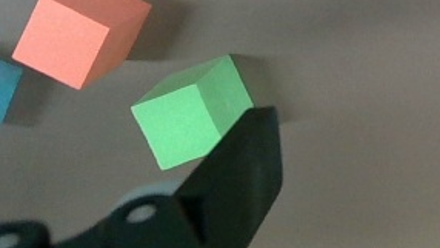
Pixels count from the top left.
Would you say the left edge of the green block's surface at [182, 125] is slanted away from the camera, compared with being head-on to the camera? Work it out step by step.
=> Normal (right, down, forward): x=-0.38, y=0.41, z=-0.83
Result: yes
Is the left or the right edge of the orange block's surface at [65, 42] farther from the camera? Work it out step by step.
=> Normal (right, down, forward): x=-0.38, y=0.44, z=-0.82
Result: left
